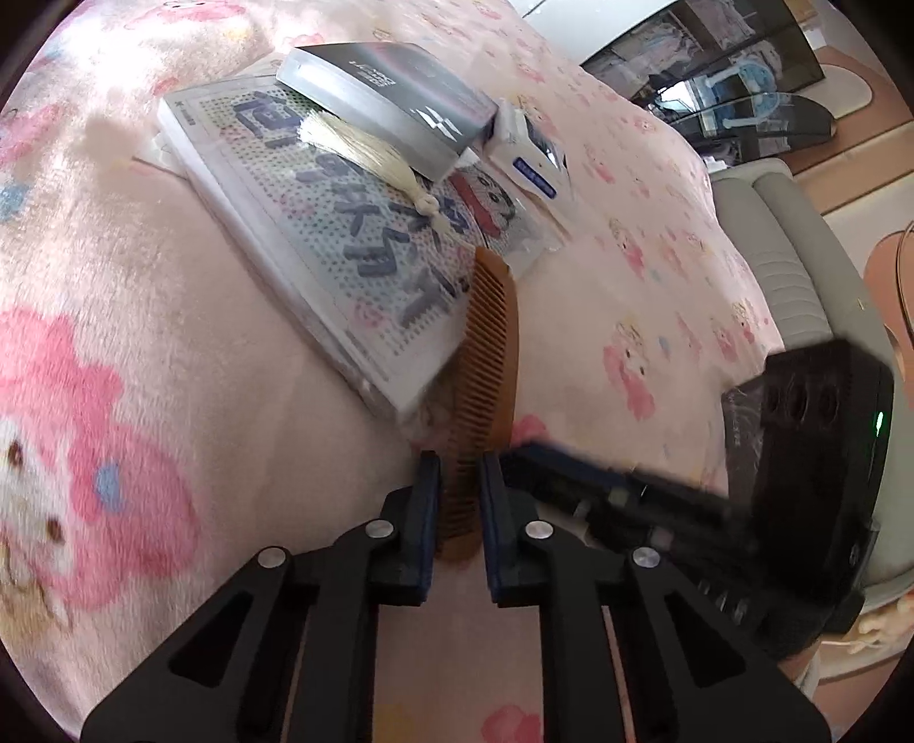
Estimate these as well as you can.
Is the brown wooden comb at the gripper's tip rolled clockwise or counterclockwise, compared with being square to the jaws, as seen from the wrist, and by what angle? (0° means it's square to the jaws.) Clockwise by 12 deg
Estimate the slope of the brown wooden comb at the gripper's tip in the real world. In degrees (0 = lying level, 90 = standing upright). 9 deg
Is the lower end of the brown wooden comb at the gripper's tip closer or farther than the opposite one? Closer
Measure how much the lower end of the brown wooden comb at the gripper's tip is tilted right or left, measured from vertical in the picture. Left by 9 deg
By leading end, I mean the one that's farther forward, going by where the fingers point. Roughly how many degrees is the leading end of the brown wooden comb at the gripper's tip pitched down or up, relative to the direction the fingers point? Up by 56 deg
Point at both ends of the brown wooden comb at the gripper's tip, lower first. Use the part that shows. column 452, row 563 and column 504, row 249
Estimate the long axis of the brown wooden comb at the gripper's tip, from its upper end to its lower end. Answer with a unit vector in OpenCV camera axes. (-0.18, 0.93, -0.33)
